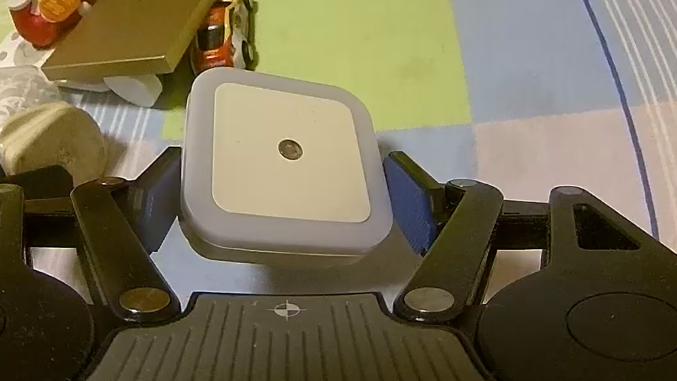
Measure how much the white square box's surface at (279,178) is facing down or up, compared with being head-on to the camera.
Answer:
32 degrees up.
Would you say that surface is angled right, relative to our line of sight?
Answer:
Yes.
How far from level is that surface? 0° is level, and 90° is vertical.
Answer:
27 degrees.
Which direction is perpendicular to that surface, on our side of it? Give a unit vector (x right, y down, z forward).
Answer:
x=0.30, y=-0.50, z=-0.81
